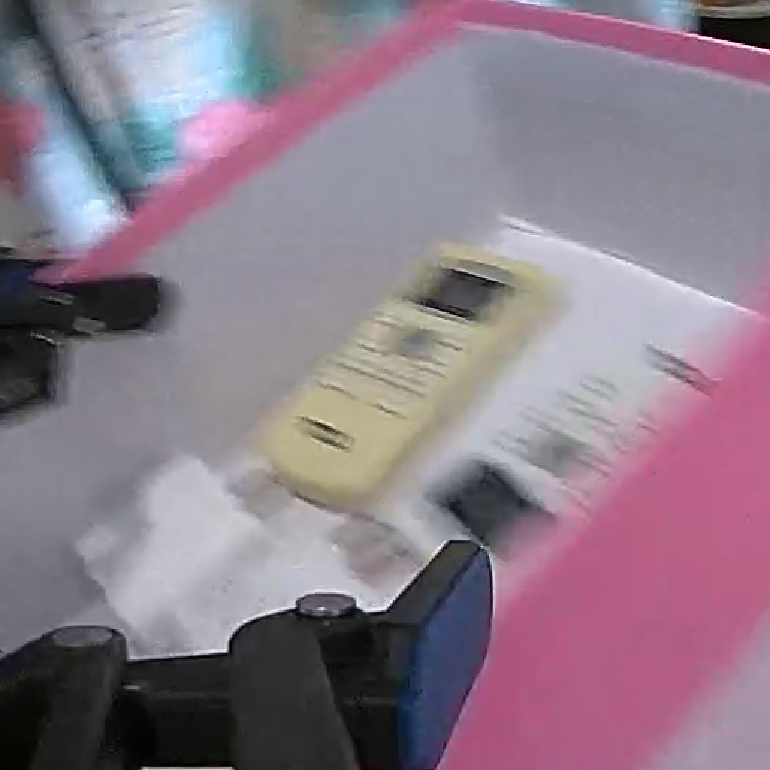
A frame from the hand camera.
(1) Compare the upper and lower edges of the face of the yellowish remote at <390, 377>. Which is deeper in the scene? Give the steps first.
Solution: Normal (right, down, forward): x=-0.29, y=-0.68, z=-0.67
Result: The upper edge
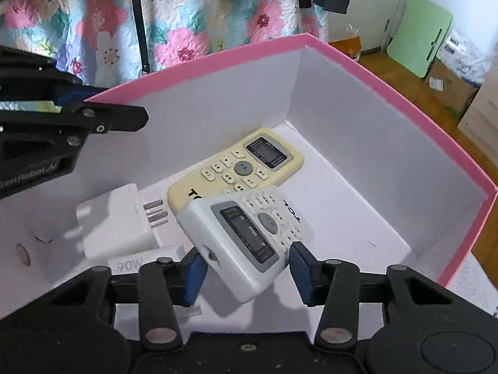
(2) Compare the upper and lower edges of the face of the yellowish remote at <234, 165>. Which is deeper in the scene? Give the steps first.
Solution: Normal (right, down, forward): x=0.08, y=-0.56, z=-0.82
Result: The upper edge
